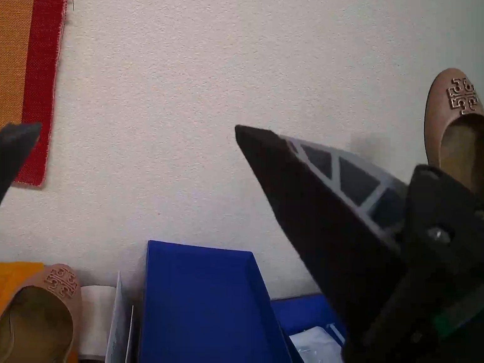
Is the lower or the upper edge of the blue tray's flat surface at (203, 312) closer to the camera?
Lower.
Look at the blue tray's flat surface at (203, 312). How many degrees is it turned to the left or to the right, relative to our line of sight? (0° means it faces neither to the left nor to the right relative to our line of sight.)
17 degrees right.
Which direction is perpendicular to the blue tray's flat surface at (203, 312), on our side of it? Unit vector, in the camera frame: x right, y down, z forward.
[0.24, -0.85, -0.46]
